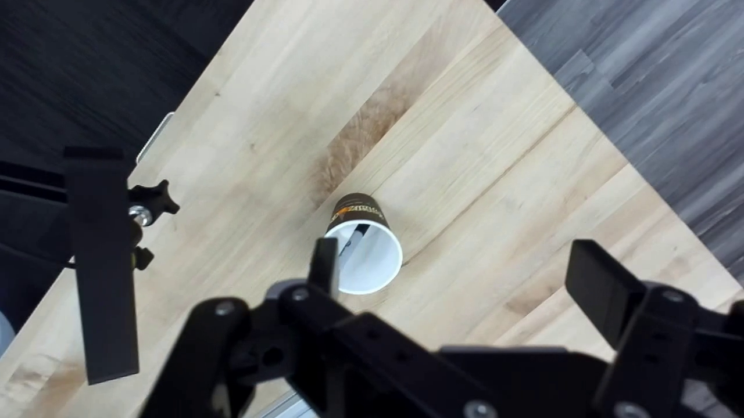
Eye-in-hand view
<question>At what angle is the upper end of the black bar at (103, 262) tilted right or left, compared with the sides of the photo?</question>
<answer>Left by 6°.</answer>
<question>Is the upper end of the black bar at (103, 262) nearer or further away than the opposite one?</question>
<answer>Nearer.</answer>
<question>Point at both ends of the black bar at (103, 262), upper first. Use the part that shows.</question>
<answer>(92, 148) and (115, 378)</answer>
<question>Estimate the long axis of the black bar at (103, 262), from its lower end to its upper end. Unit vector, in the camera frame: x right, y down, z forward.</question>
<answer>x=0.08, y=-0.96, z=-0.27</answer>
